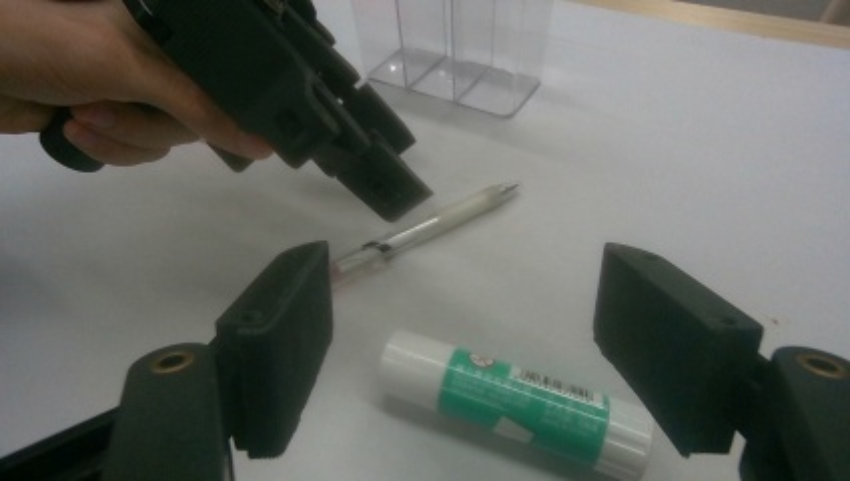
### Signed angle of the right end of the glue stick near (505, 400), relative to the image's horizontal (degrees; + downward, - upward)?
20

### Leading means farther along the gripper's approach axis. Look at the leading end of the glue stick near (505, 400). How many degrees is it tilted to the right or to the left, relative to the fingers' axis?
68 degrees to the left

